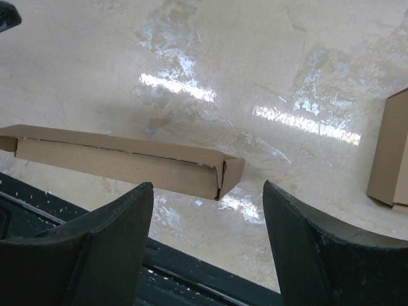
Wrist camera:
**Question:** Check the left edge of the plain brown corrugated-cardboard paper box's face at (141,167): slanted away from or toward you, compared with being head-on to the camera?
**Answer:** Away.

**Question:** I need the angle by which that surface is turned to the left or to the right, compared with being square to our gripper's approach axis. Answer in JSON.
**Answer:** {"direction": "left", "degrees": 18}

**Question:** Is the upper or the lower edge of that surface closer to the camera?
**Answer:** Upper.

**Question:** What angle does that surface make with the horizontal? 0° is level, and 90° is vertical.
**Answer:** 13 deg.

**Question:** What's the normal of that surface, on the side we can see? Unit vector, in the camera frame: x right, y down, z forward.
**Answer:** [-0.27, 0.23, -0.93]

